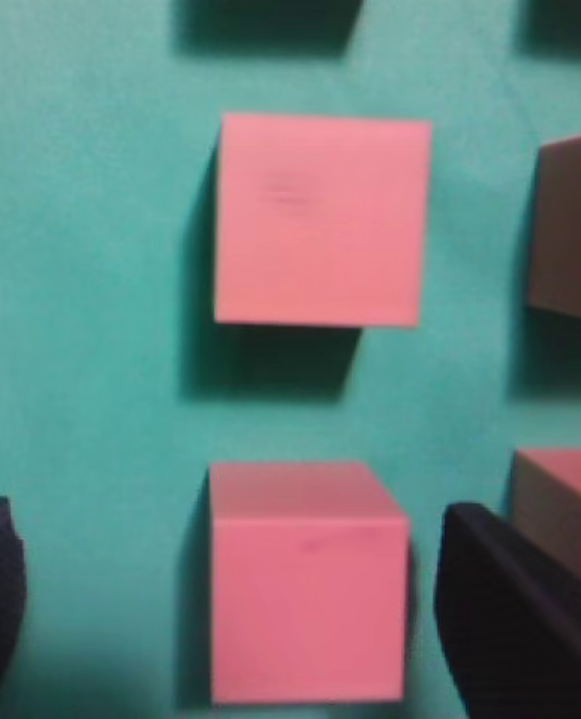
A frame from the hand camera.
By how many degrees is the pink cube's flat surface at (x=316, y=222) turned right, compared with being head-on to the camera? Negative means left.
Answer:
8
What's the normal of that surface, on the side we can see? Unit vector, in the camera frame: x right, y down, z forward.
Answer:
[0.11, 0.18, -0.98]
